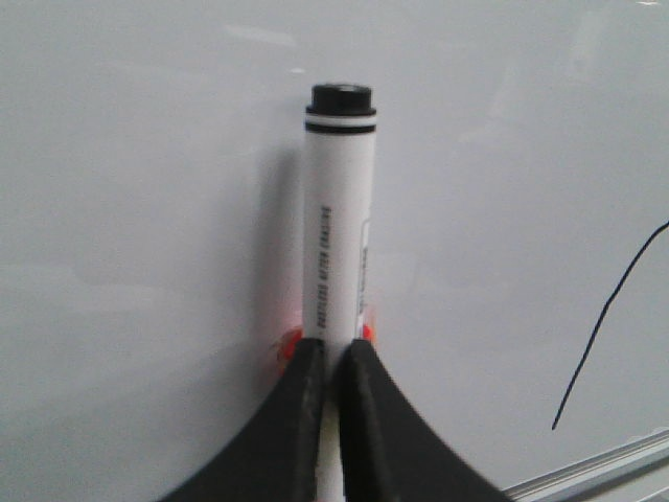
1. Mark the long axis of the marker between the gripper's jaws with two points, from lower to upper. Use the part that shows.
(x=328, y=369) and (x=345, y=84)
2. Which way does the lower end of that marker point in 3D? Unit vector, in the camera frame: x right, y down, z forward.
(-0.06, 0.95, 0.31)
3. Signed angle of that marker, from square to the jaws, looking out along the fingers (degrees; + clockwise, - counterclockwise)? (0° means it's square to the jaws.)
1
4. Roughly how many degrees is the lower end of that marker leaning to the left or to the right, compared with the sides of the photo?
3° left
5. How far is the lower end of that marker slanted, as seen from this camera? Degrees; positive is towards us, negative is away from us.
-16
